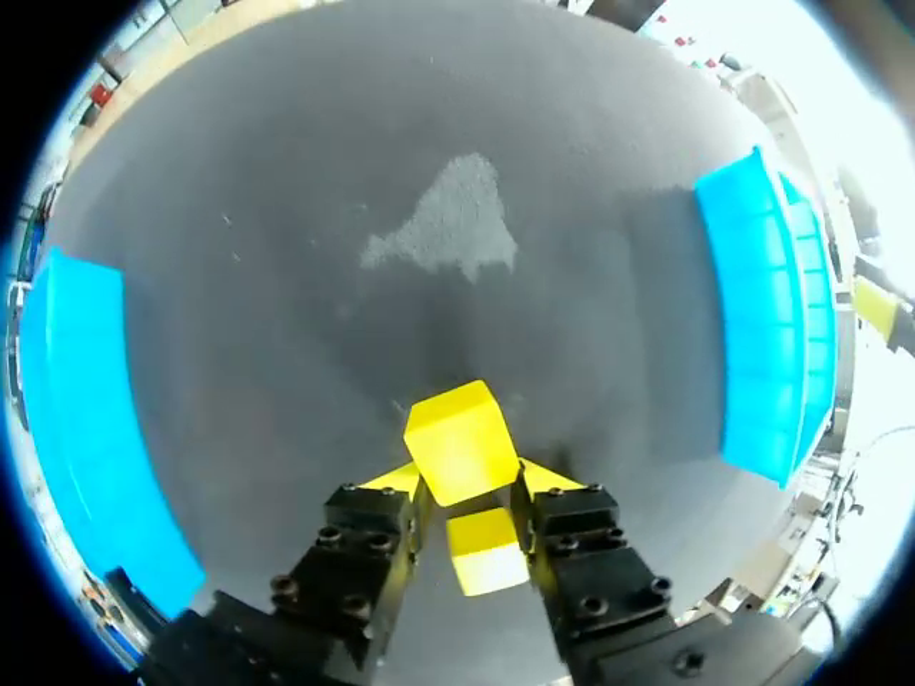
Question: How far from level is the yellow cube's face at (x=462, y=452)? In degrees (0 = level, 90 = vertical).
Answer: 3 deg

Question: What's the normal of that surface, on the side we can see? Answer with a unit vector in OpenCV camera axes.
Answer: [0.11, 0.07, -0.99]

